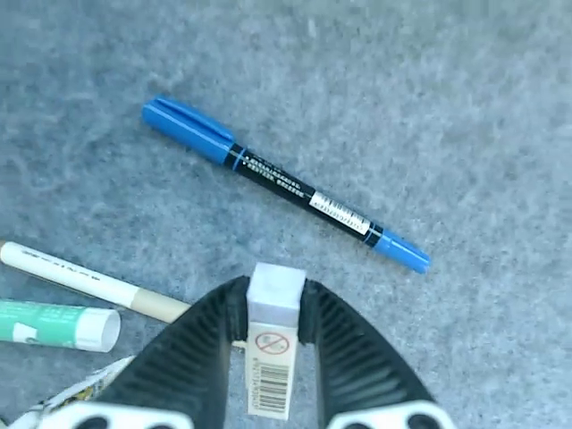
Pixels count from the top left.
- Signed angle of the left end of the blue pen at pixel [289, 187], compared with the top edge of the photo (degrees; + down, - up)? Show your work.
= Ends: left [144, 104]; right [429, 266]
Result: -30
